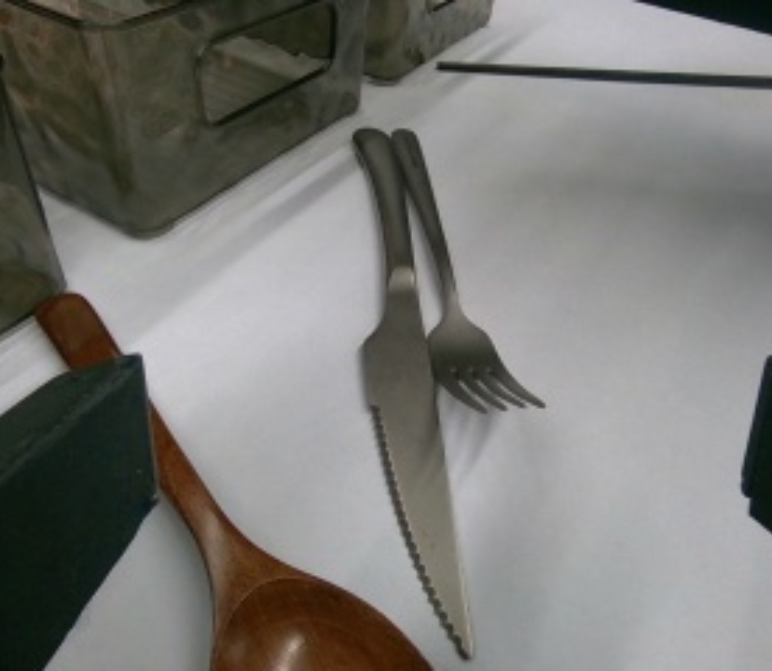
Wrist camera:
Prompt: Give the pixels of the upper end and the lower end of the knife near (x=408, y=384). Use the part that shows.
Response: (x=381, y=126) and (x=438, y=660)

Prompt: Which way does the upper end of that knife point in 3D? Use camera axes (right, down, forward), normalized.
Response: (-0.06, -0.74, 0.67)

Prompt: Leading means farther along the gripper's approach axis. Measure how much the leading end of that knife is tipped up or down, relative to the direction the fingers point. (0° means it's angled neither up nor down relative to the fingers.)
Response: Up by 30°

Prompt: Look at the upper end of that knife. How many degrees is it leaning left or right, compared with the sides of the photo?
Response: Left by 6°

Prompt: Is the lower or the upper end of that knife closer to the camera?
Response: Lower

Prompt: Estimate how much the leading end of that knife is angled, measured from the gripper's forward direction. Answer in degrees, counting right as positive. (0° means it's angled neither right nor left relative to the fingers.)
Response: -5

